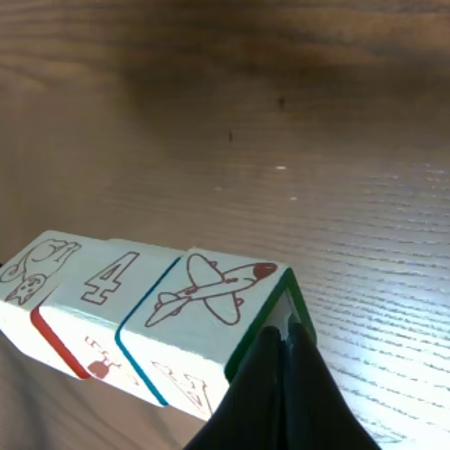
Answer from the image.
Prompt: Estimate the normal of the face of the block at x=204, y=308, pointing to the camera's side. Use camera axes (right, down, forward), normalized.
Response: x=-0.27, y=-0.76, z=-0.59

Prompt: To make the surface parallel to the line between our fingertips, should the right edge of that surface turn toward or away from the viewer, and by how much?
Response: Turn it 13 degrees away from the viewer

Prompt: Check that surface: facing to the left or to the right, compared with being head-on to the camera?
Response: Left

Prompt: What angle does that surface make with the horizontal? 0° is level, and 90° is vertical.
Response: 57 degrees

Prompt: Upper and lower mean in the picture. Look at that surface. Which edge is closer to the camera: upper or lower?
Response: Lower

